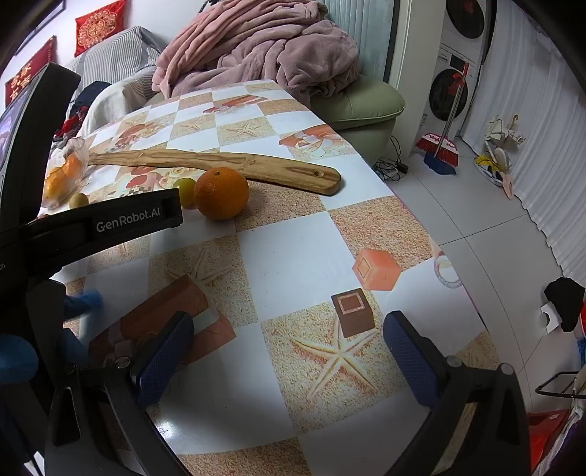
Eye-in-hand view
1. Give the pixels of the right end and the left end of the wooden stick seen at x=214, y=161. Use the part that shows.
x=340, y=183 and x=89, y=158
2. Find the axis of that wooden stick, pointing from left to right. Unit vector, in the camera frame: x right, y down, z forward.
x=0.95, y=0.25, z=-0.17
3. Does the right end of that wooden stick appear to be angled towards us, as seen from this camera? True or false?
True
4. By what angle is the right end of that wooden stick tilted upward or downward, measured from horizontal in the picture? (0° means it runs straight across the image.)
6 degrees downward
